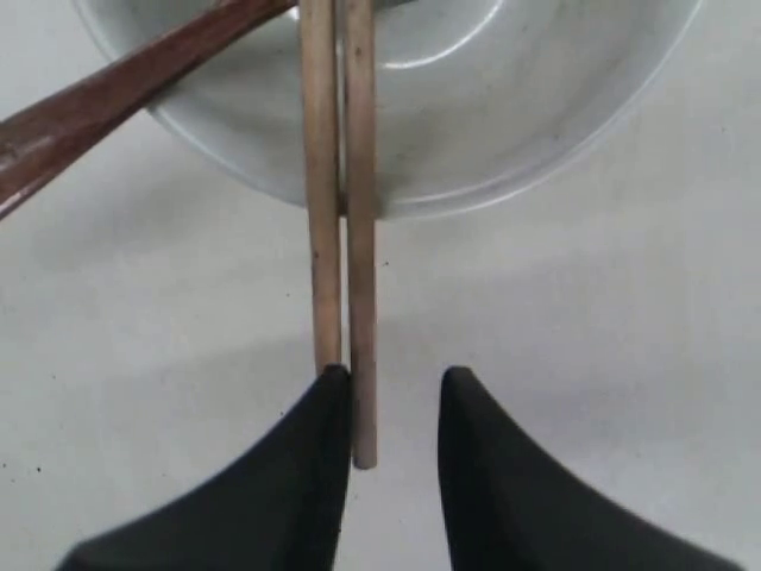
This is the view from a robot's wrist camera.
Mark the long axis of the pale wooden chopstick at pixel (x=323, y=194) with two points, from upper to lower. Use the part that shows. (x=316, y=0) and (x=329, y=373)
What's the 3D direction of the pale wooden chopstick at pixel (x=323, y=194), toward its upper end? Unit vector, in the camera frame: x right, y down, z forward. x=-0.01, y=-0.95, z=-0.30
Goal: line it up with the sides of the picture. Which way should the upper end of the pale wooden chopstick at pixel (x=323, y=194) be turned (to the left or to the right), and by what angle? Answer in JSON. {"turn": "right", "degrees": 2}
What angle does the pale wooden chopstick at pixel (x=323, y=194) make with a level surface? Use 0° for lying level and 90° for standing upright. 3 degrees
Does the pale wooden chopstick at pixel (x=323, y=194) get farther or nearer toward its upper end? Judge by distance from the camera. nearer
